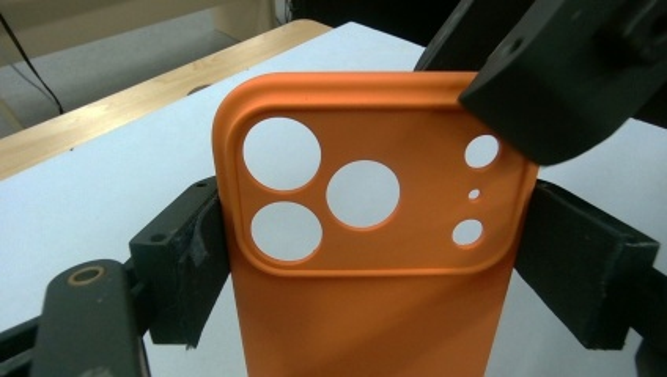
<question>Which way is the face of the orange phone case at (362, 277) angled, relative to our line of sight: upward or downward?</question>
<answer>Down.</answer>
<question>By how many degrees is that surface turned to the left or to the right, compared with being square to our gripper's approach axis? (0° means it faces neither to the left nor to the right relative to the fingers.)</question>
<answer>1 degree right.</answer>
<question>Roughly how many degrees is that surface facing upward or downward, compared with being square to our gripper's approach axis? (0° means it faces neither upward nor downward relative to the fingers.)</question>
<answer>4 degrees down.</answer>
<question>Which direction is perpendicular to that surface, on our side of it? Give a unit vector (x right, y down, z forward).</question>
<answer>[0.02, 0.36, -0.93]</answer>
